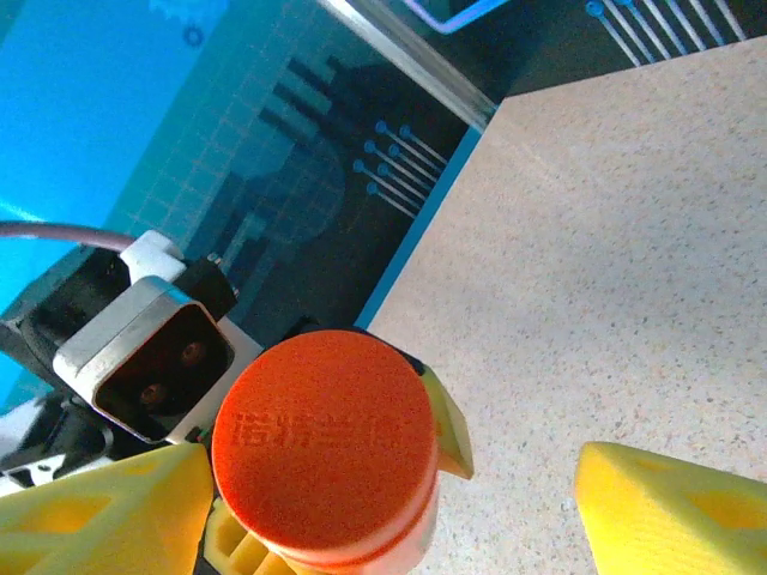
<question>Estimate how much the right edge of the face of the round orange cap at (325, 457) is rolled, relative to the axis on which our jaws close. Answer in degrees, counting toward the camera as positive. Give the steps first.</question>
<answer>Normal (right, down, forward): (0.01, -0.60, -0.80)
Line between the fingertips: (1.00, -0.01, -0.01)
Result: -2</answer>
